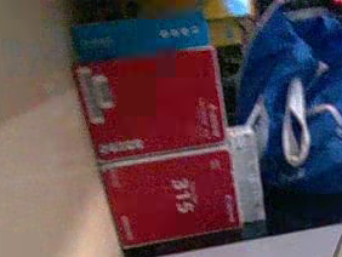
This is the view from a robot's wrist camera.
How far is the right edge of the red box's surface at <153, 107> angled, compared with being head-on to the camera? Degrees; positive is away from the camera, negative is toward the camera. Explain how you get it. Normal (right, down, forward): x=0.06, y=0.13, z=-0.99
Result: 2
